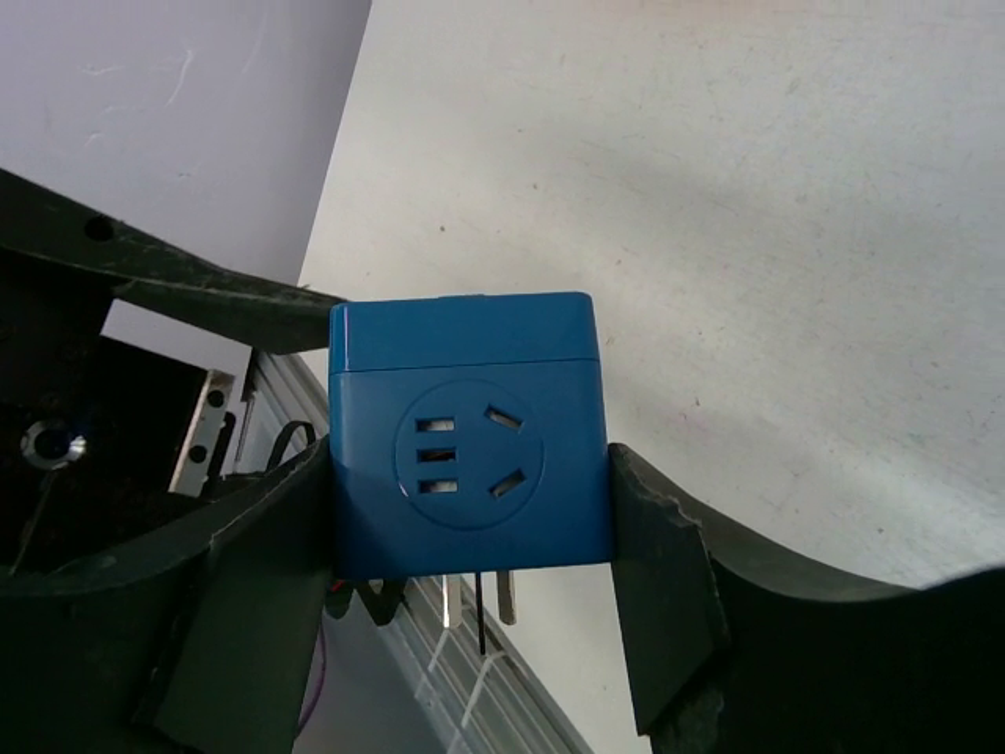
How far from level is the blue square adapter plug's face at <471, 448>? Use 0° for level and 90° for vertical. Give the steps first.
Normal (right, down, forward): x=0.04, y=-0.19, z=-0.98
Up: x=-0.77, y=-0.07, z=-0.64
Result: 52°
